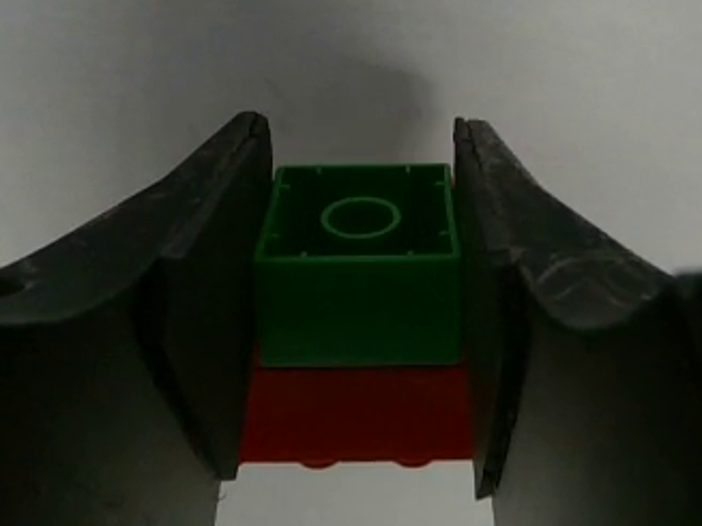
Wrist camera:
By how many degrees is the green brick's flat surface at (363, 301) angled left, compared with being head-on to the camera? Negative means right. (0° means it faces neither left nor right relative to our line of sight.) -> 2
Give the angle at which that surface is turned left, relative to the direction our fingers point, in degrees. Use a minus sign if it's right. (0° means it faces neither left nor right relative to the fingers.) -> -1
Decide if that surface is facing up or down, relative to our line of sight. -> Down.
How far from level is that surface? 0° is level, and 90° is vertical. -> 10°.
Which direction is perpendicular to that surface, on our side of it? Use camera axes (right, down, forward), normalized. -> x=-0.05, y=0.47, z=-0.88
